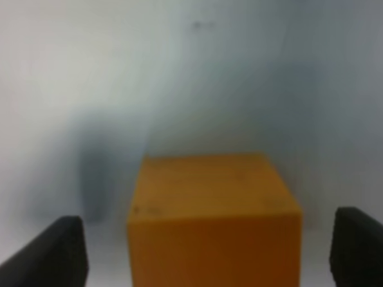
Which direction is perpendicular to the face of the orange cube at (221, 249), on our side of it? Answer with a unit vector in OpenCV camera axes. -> (0.08, 0.28, -0.96)
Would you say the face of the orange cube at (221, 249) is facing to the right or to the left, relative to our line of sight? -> To the right
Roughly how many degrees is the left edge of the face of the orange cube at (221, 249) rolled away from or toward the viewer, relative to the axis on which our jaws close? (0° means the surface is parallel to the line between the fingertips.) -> 3° toward the viewer
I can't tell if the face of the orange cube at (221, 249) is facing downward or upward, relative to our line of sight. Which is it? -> Downward
